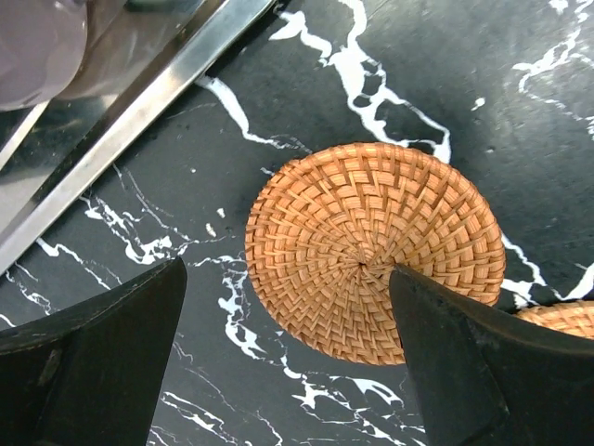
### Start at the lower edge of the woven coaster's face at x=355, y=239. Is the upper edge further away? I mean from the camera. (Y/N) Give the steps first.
Normal (right, down, forward): x=-0.24, y=0.48, z=-0.84
Result: N

